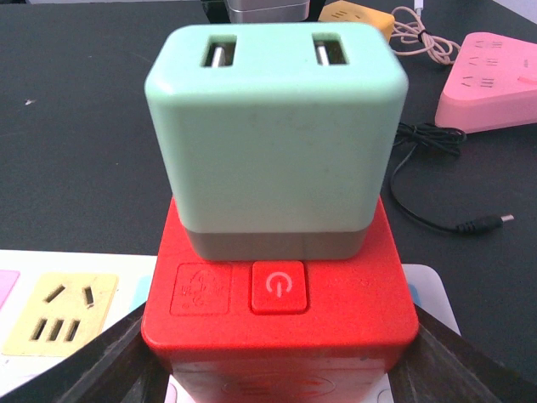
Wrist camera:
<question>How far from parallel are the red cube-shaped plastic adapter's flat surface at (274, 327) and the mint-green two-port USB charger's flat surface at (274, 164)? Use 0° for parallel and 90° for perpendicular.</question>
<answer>87°</answer>
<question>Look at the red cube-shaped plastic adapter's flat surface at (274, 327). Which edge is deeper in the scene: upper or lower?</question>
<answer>The upper edge</answer>
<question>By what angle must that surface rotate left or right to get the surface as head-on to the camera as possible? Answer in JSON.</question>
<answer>{"turn": "none", "degrees": 0}</answer>
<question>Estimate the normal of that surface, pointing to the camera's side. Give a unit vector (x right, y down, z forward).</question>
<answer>(-0.02, -0.66, -0.75)</answer>
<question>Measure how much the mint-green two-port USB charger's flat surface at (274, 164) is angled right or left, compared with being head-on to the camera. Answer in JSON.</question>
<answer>{"direction": "right", "degrees": 2}</answer>
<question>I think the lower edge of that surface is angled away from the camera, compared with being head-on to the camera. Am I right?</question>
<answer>Yes</answer>
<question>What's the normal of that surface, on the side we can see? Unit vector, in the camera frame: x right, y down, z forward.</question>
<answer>(0.01, 0.71, -0.71)</answer>
